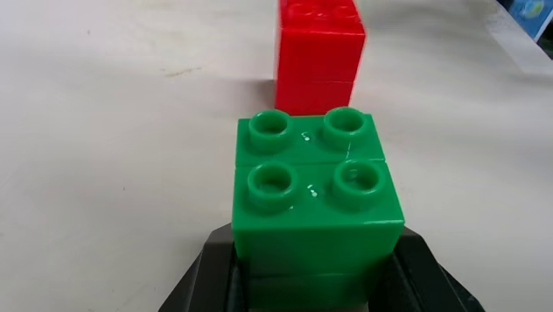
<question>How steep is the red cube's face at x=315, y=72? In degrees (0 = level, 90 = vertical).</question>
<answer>89 degrees</answer>
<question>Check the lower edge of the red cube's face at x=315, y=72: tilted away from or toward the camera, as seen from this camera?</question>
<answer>away</answer>
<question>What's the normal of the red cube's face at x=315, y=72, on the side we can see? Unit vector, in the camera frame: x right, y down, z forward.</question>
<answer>[-0.03, 0.66, -0.75]</answer>
